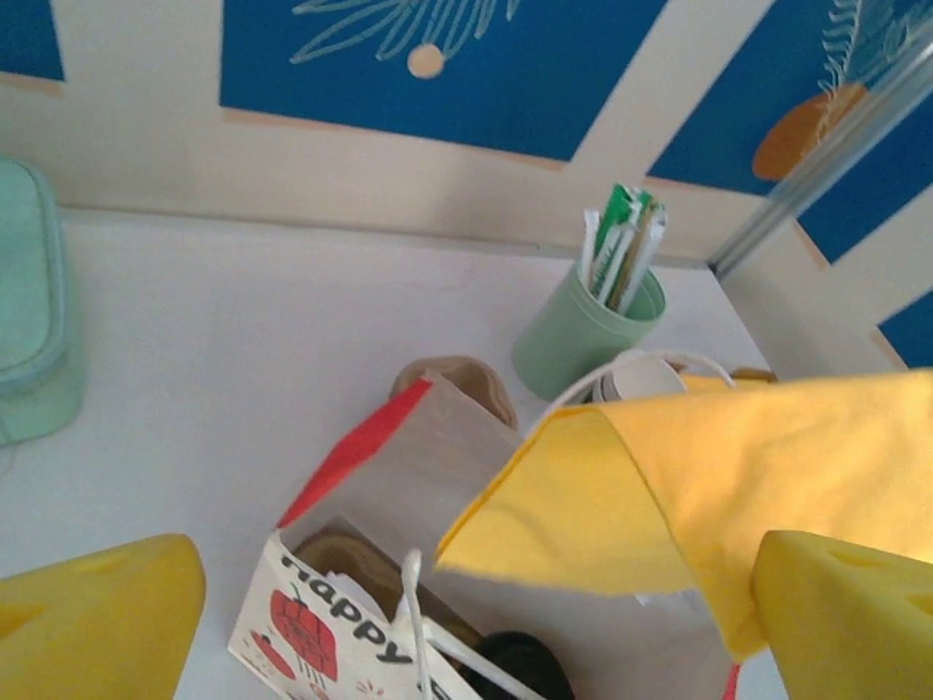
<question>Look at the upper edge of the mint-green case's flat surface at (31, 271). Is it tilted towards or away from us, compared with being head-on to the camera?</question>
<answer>Away.</answer>
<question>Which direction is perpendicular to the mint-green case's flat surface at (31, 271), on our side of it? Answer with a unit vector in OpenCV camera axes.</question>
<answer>(0.39, -0.57, -0.72)</answer>
